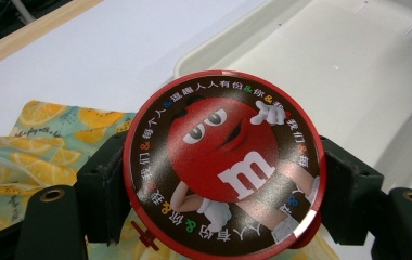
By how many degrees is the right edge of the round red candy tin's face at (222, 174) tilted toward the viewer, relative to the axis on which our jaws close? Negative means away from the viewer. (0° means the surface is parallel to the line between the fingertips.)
-1

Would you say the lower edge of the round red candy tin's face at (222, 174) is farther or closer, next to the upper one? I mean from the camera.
closer

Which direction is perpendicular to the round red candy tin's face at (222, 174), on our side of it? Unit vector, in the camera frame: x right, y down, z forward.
(0.06, -0.40, -0.92)

